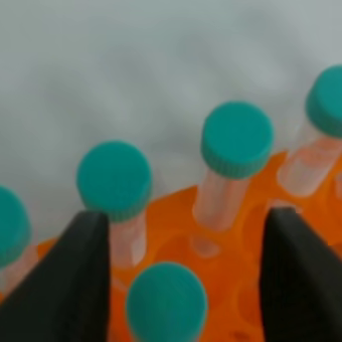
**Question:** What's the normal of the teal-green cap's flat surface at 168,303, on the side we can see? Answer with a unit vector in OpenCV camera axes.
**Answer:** [0.02, -0.53, -0.85]

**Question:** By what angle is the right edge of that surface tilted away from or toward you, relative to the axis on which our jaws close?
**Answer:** 1° away

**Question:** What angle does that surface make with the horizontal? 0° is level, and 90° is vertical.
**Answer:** 10°

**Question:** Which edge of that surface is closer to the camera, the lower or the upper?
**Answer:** lower

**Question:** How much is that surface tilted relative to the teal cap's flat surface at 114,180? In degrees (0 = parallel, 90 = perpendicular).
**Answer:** 5°

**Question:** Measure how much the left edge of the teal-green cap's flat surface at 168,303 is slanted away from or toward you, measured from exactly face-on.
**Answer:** 1° toward

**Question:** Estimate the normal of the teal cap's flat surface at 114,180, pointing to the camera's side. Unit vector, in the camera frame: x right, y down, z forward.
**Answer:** [-0.07, -0.52, -0.85]

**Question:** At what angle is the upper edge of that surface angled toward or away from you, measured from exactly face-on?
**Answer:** 31° away

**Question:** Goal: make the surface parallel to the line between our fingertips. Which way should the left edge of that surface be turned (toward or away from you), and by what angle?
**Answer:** turn it 3° toward me

